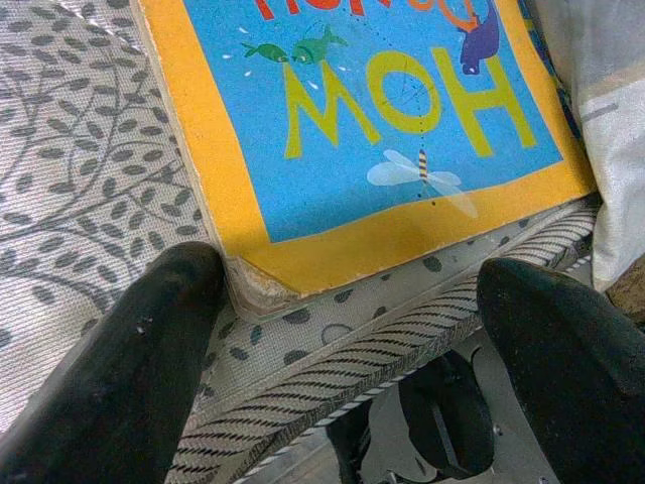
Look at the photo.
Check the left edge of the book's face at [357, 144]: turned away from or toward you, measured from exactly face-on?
toward
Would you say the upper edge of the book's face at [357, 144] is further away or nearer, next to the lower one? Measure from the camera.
further away
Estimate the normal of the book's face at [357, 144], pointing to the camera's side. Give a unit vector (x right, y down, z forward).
(0.38, -0.21, -0.90)
